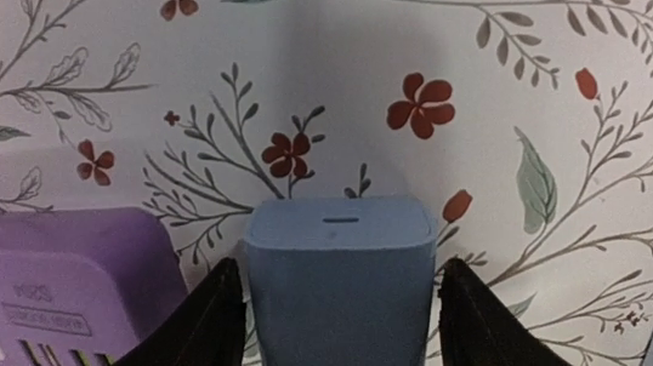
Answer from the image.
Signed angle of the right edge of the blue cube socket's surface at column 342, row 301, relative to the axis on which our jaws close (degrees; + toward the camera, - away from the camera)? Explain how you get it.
Normal (right, down, forward): (-0.05, 0.28, -0.96)
Line between the fingertips: (1.00, 0.01, -0.04)
Result: 1
